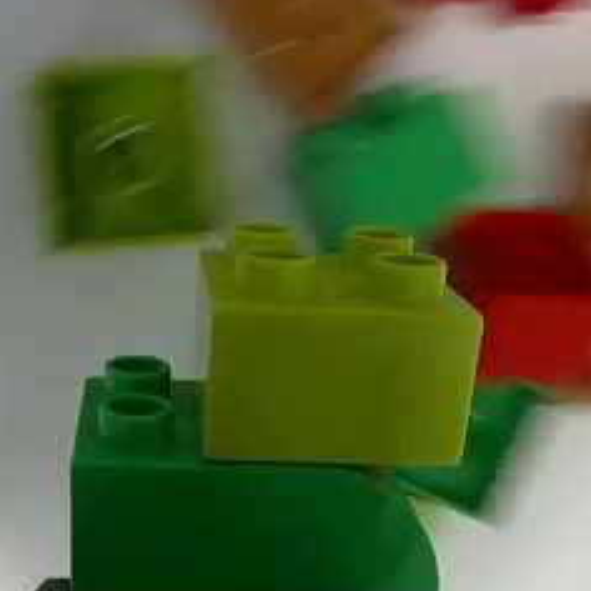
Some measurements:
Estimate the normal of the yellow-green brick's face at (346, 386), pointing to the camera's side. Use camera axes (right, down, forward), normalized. x=0.10, y=0.25, z=-0.96
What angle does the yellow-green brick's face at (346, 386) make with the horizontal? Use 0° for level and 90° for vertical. 15°
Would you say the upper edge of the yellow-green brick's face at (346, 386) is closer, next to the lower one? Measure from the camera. yes
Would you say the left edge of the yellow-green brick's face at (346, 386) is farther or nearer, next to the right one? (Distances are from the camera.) nearer
